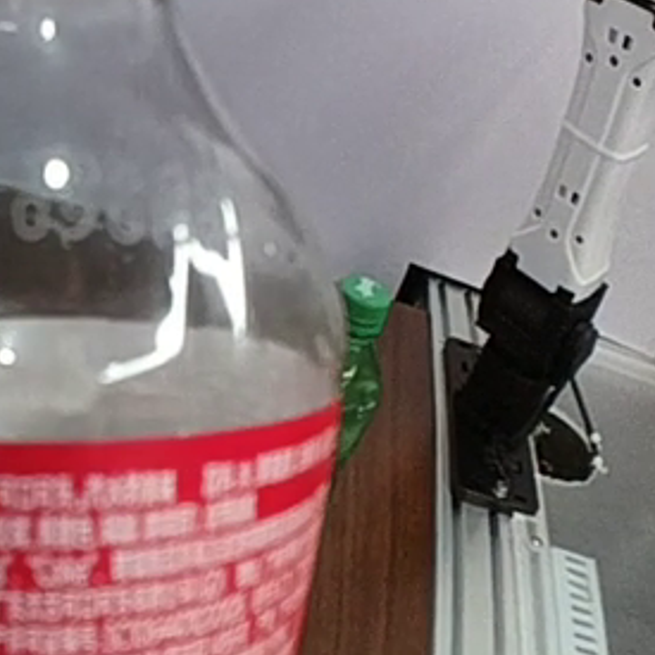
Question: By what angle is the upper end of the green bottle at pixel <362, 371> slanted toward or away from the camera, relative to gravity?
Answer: 2 deg away from the camera

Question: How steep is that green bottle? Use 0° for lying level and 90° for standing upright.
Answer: 74 deg

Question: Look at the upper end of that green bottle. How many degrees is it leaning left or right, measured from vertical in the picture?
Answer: 6 deg right

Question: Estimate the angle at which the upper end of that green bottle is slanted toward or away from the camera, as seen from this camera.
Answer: 30 deg toward the camera

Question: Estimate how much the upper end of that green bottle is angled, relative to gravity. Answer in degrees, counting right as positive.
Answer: -16

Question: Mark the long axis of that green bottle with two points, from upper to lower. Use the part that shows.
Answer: <370, 277> and <350, 464>

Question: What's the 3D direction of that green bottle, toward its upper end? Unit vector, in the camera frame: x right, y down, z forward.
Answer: [0.06, -0.89, -0.45]

